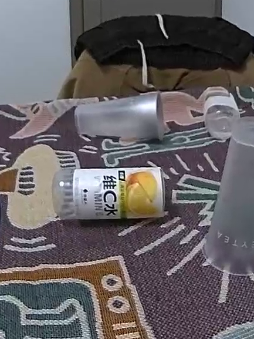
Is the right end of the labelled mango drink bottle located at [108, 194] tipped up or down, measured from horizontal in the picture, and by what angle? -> Up by 1 deg.
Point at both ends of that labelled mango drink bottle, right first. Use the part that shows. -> [164, 192] and [53, 195]
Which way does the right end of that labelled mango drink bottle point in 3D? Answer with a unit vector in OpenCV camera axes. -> (1.00, -0.04, 0.02)
